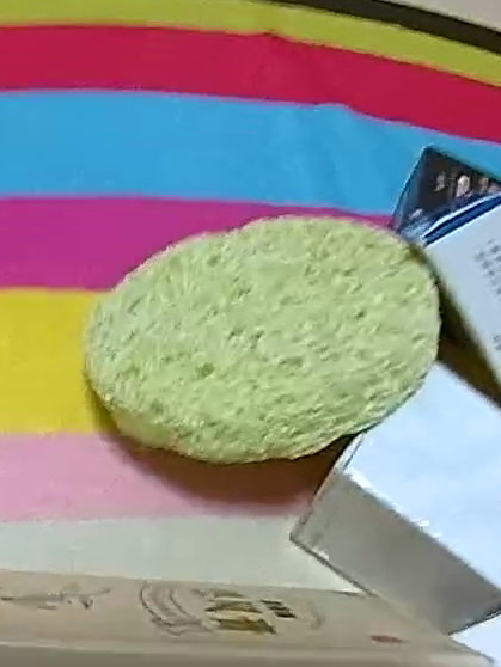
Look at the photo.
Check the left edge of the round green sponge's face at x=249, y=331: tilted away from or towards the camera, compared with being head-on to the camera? Away from the camera
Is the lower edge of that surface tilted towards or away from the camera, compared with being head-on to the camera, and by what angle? Towards the camera by 54 degrees
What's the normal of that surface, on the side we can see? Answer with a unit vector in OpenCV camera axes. (-0.23, -0.79, -0.57)
